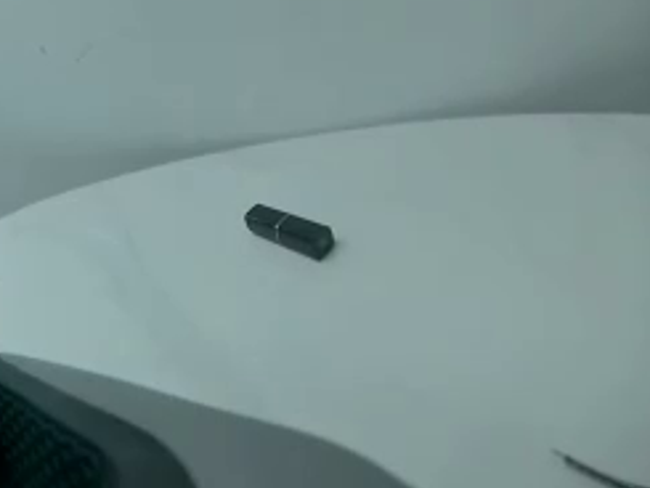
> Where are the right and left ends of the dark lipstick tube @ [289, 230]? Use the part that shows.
[334, 249] and [245, 213]
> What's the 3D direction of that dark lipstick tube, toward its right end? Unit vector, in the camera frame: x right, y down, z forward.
(0.82, 0.33, -0.47)
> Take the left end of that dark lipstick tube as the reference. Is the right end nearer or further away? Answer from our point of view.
nearer
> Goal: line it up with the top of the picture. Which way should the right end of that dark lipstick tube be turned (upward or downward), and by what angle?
turn it up by 22 degrees
